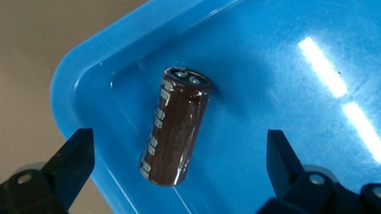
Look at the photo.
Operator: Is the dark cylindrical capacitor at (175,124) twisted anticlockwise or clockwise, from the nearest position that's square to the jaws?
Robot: Clockwise
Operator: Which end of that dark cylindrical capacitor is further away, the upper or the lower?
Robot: The lower end
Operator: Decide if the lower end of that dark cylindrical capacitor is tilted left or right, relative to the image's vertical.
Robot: Left
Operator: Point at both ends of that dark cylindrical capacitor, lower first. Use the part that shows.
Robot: (156,183) and (193,71)
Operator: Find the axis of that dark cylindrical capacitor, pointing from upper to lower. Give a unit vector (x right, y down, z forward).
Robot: [-0.29, 0.87, 0.40]
